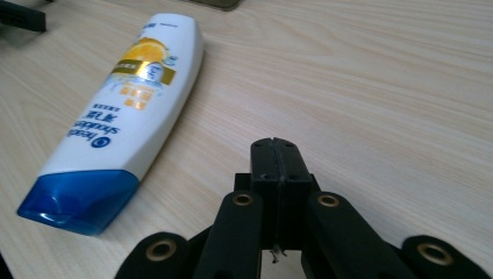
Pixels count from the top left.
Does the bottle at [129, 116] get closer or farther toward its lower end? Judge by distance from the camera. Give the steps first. Ends: lower [62, 229]; upper [188, 16]
Axis, upper to lower (right, down, forward): x=-0.28, y=0.86, z=-0.43
Result: Closer
